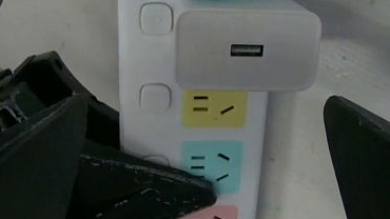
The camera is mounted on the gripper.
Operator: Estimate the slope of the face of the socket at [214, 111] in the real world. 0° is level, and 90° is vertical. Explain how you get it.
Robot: Normal (right, down, forward): (0.09, 0.40, -0.91)
Up: (-0.67, 0.29, -0.69)
Result: 47°.
